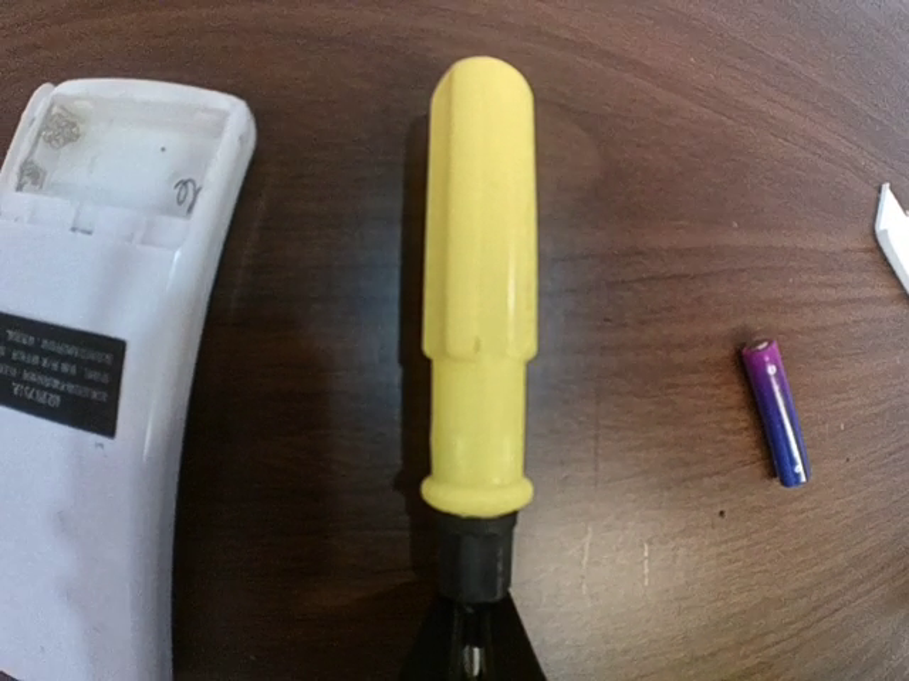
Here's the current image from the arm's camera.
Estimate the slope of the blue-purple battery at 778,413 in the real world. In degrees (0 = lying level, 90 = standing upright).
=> 0 degrees
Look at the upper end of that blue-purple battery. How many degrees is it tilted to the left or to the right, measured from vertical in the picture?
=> To the left by 15 degrees
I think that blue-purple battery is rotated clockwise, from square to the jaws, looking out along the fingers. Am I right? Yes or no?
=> No
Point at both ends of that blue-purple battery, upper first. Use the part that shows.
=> 755,341 and 796,487
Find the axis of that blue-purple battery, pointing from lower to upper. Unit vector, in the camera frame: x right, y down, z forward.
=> [-0.43, -0.90, -0.04]
